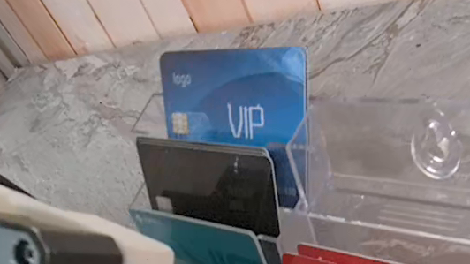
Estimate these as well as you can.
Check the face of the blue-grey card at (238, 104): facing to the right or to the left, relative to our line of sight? To the left
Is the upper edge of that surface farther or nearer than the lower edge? Farther
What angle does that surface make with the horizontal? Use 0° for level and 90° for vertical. 38°
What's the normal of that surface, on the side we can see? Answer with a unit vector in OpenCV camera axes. (-0.57, -0.17, -0.80)
